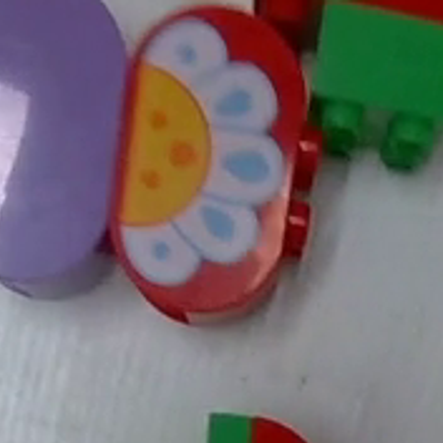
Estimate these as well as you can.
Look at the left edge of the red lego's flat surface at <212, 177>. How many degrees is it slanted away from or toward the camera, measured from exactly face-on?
away by 1°
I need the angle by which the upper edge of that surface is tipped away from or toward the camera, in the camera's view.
away by 13°
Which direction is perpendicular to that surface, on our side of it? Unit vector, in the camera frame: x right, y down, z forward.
(-0.01, -0.19, -0.98)
